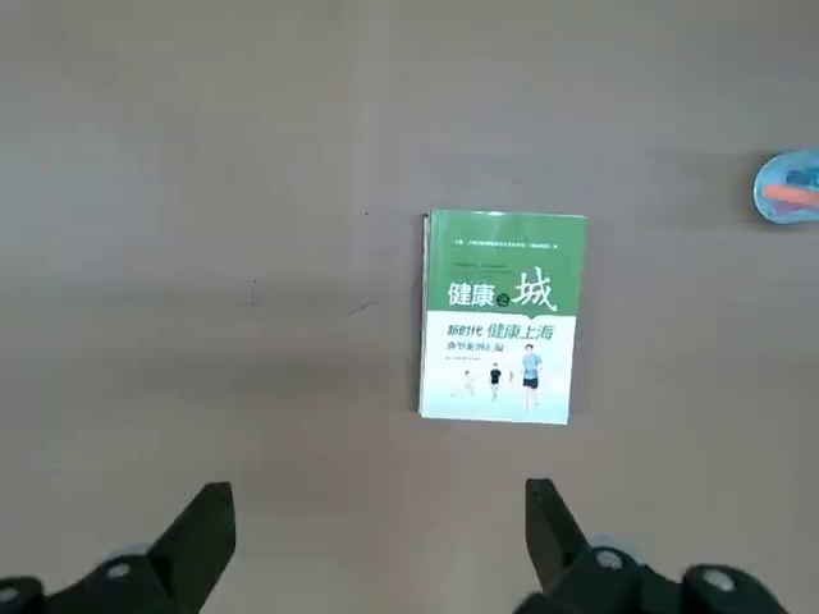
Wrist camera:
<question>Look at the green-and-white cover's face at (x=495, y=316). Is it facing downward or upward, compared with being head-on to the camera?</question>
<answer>downward</answer>
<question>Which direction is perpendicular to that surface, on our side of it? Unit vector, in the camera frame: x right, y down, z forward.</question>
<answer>[0.01, 0.14, -0.99]</answer>
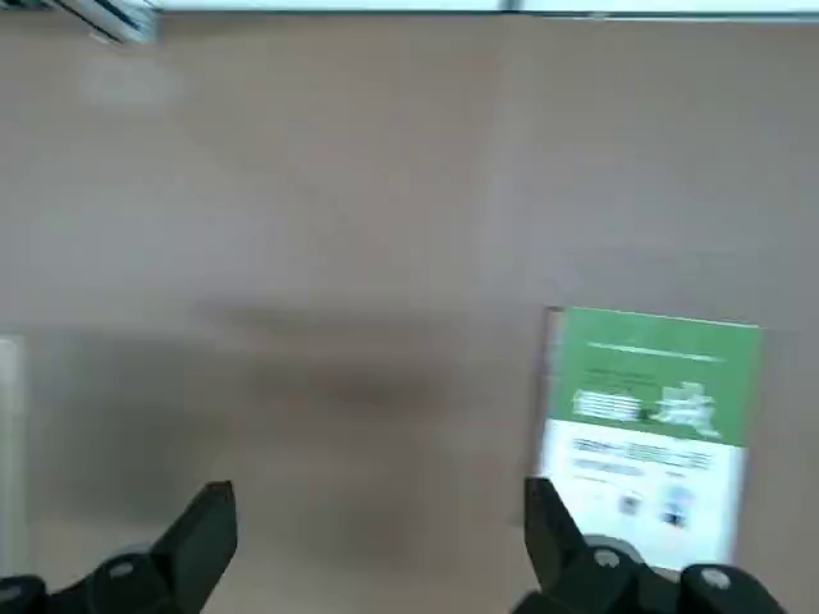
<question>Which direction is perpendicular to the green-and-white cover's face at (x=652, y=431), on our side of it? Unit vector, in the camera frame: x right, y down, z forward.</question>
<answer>[-0.19, 0.04, -0.98]</answer>
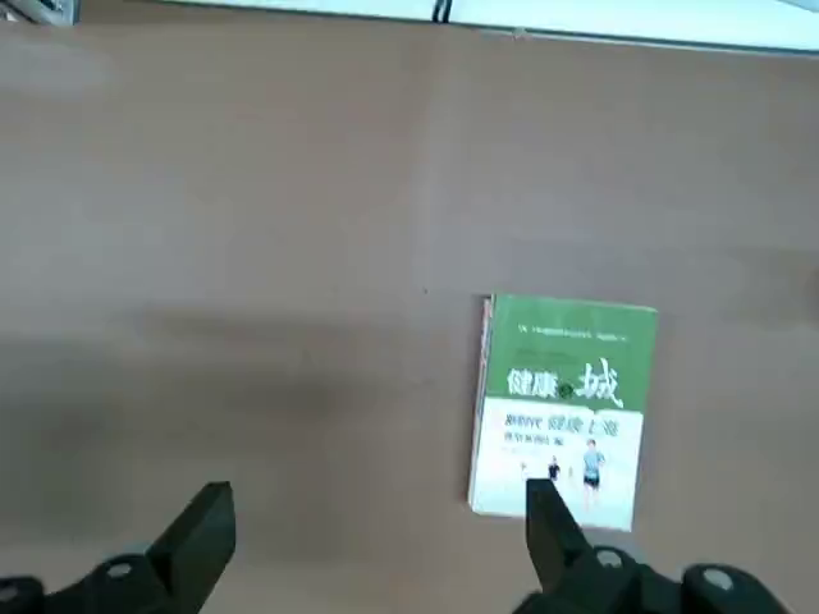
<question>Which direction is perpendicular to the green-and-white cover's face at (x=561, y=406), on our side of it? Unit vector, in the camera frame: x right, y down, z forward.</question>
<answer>[-0.03, 0.04, -1.00]</answer>
